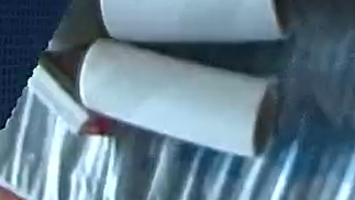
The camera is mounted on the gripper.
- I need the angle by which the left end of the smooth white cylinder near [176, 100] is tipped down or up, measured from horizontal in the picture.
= up by 17°
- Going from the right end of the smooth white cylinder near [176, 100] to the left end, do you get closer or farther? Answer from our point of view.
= farther
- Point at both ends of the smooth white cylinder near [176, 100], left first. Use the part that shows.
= [81, 67] and [274, 125]
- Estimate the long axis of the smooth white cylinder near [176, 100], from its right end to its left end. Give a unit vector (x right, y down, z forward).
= x=-0.90, y=-0.25, z=0.37
